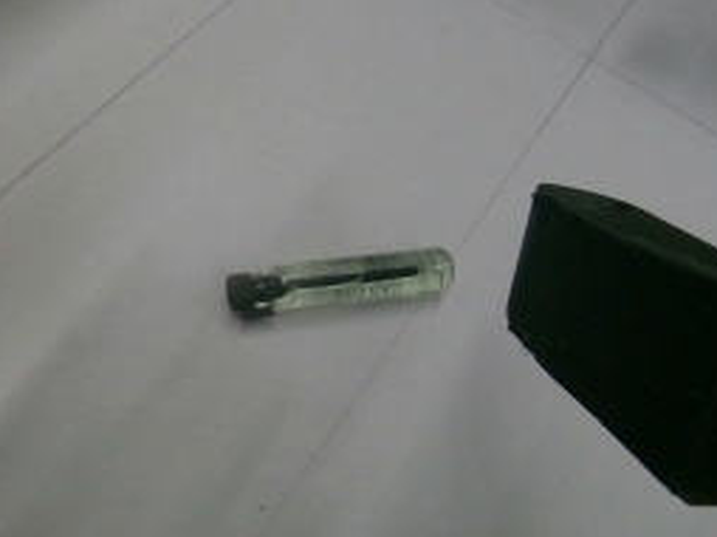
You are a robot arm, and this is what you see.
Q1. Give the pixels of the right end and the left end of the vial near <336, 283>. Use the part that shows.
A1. <453, 267> and <227, 297>

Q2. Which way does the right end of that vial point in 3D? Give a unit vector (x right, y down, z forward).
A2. x=0.91, y=-0.12, z=0.39

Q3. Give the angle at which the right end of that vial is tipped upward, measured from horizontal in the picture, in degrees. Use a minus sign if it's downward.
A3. 7

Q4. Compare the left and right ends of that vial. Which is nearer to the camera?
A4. left

